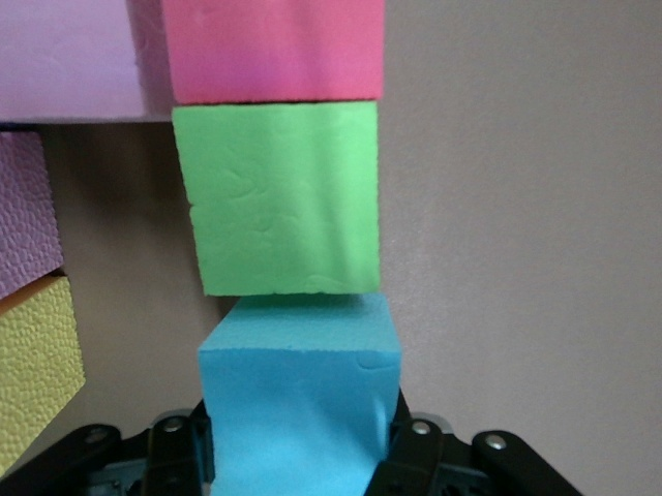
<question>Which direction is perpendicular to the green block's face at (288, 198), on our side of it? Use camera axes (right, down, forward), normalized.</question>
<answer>(0.02, 0.27, -0.96)</answer>
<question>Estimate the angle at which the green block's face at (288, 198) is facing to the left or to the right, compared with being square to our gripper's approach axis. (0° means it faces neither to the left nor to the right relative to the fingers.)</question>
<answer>Right by 2°</answer>
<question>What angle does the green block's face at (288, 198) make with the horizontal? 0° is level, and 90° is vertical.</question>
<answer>2°</answer>
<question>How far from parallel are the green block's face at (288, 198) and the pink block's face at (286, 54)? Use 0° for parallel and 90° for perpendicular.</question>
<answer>1°</answer>
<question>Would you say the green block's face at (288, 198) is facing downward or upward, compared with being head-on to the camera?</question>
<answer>Down</answer>
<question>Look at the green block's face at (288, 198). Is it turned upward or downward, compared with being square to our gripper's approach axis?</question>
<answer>Down</answer>
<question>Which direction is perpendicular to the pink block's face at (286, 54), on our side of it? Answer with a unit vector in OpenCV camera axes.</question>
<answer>(0.03, 0.28, -0.96)</answer>
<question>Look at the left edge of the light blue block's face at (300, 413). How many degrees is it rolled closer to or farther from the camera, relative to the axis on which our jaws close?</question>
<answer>Farther by 1°</answer>
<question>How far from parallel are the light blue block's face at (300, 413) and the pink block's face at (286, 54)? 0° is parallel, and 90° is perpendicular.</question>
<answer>4°</answer>
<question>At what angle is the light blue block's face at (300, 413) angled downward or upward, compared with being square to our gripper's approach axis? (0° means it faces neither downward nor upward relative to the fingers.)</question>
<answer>Down by 9°</answer>
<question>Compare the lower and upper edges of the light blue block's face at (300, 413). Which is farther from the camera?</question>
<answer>Lower</answer>
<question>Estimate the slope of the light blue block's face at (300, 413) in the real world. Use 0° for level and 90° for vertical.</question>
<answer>5°</answer>
